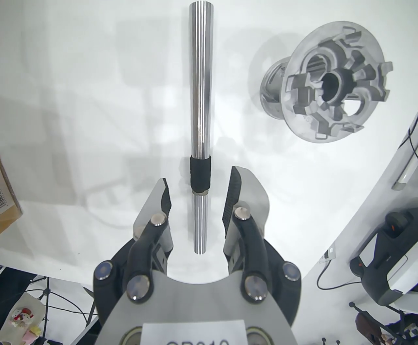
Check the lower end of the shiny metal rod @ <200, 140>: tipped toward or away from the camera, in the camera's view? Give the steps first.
Ends: lower <200, 254>; upper <201, 1>
Axis, upper to lower (right, down, forward): x=-0.03, y=0.89, z=0.45
Result: away

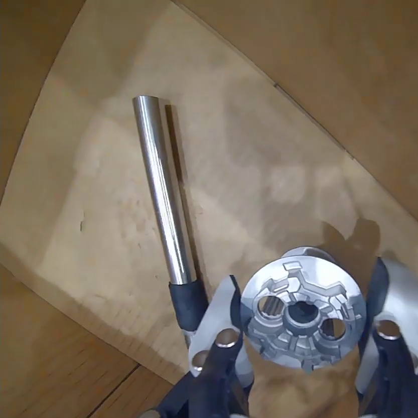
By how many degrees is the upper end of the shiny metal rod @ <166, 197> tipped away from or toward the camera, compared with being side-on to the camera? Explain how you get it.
Ends: upper <146, 95>; lower <185, 283>
Axis, lower to upper (right, down, forward): x=-0.14, y=-0.99, z=-0.09
Result: toward by 2°

